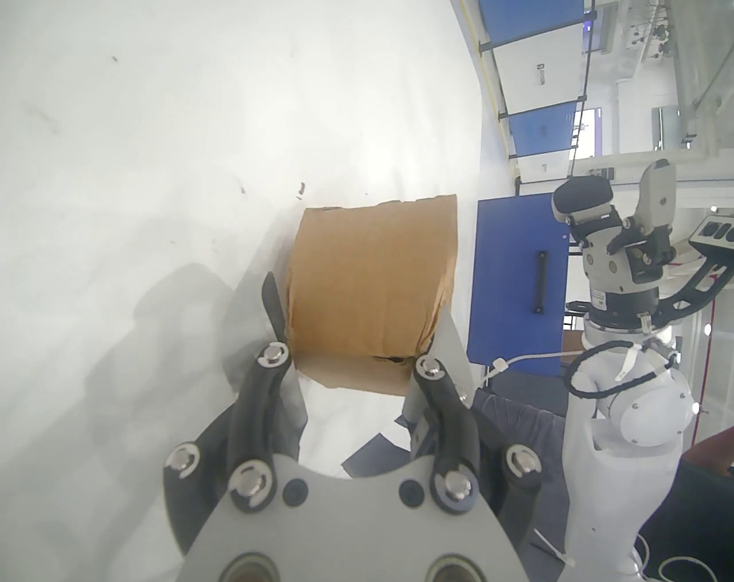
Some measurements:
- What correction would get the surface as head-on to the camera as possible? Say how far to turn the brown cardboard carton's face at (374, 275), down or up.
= Turn it down by 28 degrees.
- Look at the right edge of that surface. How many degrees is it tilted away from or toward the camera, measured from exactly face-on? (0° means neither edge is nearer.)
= Toward by 7 degrees.
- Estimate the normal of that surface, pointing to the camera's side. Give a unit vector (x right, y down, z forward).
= x=-0.14, y=-0.42, z=-0.90
